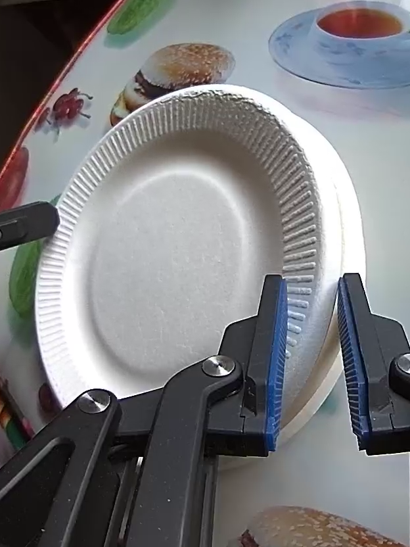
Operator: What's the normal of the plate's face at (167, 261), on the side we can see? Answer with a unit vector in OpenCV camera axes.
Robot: x=-0.56, y=-0.20, z=-0.80
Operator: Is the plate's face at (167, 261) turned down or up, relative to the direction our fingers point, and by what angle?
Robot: up by 40 degrees
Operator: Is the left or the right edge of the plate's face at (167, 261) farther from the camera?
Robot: the left edge
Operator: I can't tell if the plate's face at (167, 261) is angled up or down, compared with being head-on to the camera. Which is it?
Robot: up
